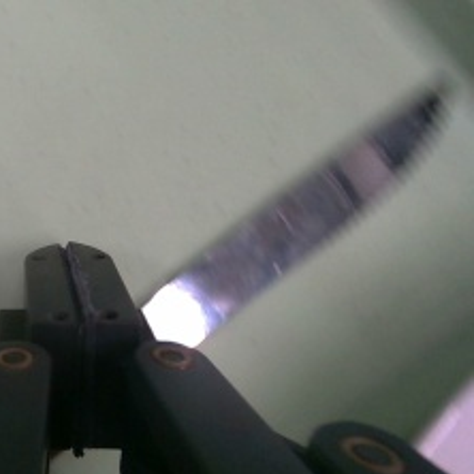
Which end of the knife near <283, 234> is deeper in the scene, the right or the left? right
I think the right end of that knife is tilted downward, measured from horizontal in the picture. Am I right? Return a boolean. false
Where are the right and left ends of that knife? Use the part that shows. <458, 97> and <155, 336>
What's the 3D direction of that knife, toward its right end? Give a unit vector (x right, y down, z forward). (0.70, -0.61, 0.37)
